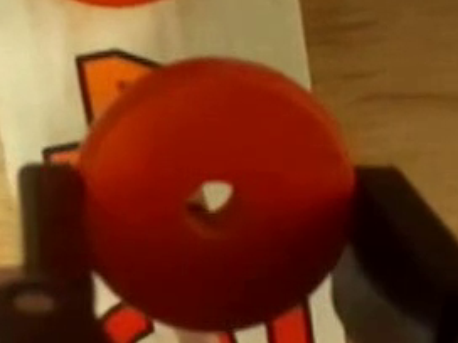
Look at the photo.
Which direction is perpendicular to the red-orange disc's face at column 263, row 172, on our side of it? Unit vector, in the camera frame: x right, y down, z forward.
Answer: (0.20, 0.27, -0.94)
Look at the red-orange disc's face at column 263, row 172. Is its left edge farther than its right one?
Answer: no
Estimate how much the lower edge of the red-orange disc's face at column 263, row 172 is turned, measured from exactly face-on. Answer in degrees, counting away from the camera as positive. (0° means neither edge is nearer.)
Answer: 16
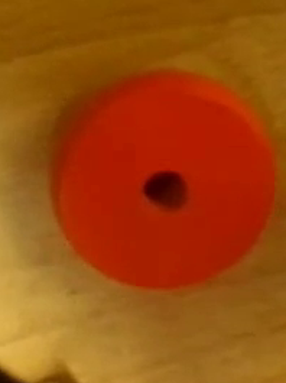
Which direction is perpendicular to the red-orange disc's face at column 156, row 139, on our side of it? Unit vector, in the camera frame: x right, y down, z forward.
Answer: (0.12, 0.43, -0.90)
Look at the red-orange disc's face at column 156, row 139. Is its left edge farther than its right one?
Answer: no
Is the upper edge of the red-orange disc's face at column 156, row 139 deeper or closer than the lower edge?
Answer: closer
